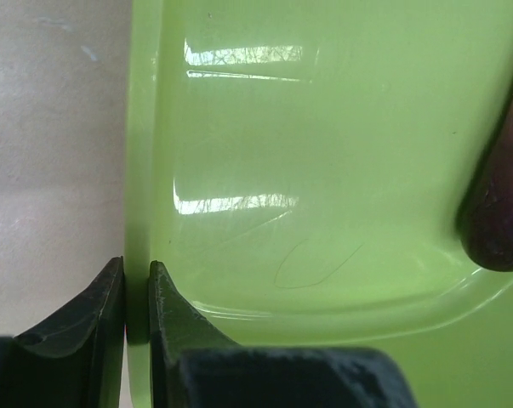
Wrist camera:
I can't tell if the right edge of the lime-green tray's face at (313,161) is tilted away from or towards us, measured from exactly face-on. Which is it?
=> away
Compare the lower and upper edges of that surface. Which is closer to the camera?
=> the upper edge
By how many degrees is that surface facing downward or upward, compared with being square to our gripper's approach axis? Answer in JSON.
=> {"direction": "up", "degrees": 27}
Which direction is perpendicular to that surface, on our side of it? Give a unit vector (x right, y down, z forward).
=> (0.39, 0.36, -0.85)
